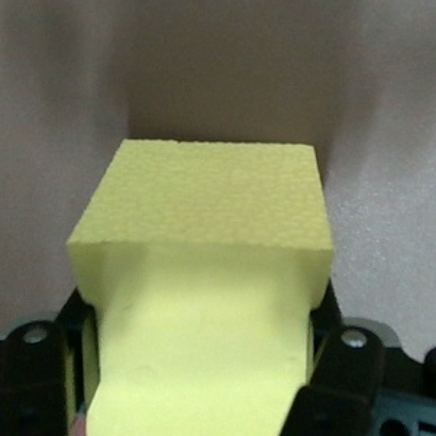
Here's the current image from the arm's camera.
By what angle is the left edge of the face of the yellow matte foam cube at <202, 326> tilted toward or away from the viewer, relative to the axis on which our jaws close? away by 1°
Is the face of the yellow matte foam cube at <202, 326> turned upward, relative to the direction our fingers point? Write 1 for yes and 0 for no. 0
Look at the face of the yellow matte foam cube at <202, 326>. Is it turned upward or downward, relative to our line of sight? down
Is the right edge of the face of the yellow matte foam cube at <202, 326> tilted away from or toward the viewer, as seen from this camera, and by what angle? toward by 5°
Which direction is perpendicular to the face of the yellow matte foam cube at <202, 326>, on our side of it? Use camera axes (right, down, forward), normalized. [-0.05, 0.48, -0.88]
